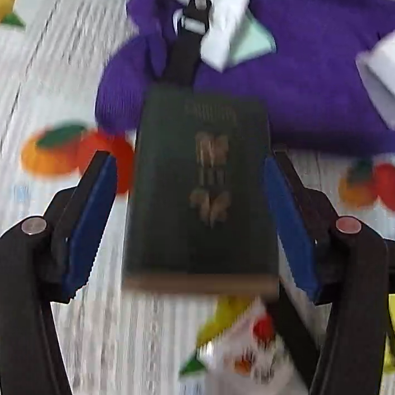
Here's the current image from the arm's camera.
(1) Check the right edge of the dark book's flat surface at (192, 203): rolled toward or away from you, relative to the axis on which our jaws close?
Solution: away from me
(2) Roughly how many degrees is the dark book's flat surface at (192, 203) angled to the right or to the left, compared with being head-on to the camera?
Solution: to the right by 11 degrees
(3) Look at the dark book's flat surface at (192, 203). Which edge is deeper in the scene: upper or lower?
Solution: the upper edge
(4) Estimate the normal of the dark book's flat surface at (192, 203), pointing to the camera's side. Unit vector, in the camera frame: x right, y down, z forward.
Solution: [0.20, -0.28, -0.94]
